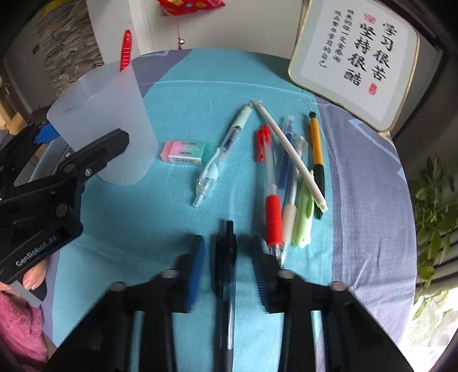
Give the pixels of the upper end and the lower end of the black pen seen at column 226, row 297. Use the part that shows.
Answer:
column 225, row 221 and column 227, row 371
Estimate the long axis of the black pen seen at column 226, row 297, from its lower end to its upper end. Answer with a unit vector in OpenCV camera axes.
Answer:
x=-0.01, y=-0.90, z=0.43
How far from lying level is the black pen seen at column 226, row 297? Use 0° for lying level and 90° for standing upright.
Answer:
3°
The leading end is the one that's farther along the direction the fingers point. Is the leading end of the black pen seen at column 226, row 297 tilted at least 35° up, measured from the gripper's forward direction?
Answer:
yes
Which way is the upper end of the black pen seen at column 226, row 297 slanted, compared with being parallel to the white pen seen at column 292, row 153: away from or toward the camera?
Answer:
toward
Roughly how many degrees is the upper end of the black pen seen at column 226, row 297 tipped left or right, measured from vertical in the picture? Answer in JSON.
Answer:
{"direction": "left", "degrees": 1}
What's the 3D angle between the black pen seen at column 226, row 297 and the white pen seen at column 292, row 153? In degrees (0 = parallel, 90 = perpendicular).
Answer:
17°
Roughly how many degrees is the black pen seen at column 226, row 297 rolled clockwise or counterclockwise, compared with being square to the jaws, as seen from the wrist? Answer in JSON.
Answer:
{"direction": "counterclockwise", "degrees": 1}
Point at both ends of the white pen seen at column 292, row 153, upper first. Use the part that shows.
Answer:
column 253, row 99 and column 325, row 211
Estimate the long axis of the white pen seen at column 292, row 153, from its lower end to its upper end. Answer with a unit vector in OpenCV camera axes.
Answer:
x=-0.25, y=-0.79, z=0.55
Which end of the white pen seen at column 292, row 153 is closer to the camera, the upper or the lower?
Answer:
lower
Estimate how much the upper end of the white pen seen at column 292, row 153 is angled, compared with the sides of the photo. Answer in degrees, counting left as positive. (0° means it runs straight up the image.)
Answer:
33
